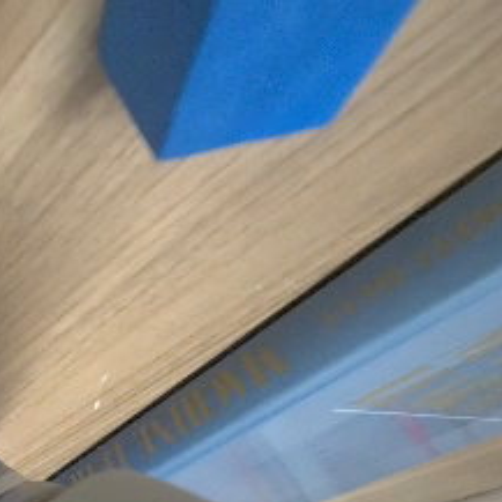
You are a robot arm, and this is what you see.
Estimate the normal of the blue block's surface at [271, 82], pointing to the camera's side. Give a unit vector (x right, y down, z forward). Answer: [0.42, 0.77, -0.49]
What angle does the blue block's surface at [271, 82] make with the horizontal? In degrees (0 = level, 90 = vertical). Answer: 3°
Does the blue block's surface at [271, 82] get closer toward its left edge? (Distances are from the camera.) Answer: Yes
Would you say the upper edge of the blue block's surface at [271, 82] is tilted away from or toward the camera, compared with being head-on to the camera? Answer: Toward
